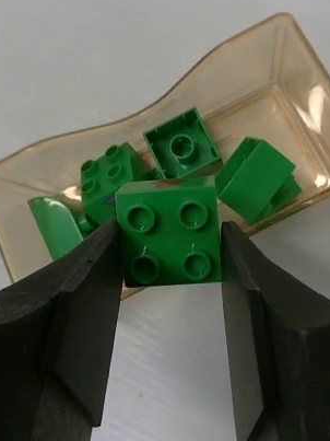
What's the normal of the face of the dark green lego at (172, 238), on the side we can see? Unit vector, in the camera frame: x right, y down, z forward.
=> x=-0.08, y=0.13, z=-0.99
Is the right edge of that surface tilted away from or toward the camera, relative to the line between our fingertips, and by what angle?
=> 1° toward.
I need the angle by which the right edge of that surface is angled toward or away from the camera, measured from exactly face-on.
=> 3° toward.
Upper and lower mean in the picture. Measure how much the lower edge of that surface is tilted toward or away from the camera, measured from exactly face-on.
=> 10° away.
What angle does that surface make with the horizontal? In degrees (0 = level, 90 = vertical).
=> 14°.
